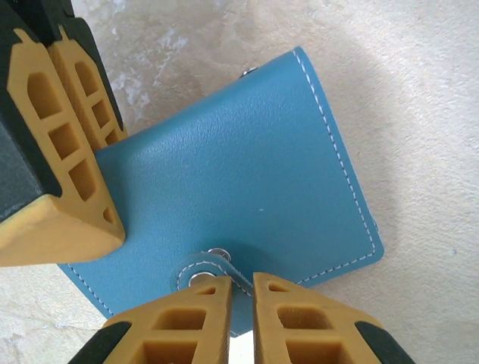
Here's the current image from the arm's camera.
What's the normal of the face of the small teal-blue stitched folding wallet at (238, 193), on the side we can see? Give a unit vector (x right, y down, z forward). [-0.02, 0.36, -0.93]
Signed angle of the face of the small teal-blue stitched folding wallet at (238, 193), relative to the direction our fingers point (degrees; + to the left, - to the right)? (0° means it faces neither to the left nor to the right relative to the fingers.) 0
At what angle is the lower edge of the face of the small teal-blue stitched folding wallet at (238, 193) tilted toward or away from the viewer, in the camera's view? 24° away
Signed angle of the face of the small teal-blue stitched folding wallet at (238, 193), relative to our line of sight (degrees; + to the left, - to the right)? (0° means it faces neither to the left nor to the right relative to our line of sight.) 2
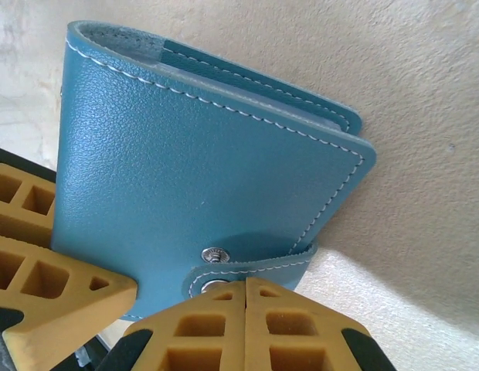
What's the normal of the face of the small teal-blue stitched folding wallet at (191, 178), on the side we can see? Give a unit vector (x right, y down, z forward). [0.00, 0.63, -0.77]
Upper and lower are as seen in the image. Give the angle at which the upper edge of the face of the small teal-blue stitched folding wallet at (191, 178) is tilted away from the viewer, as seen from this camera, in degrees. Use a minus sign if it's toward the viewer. -38
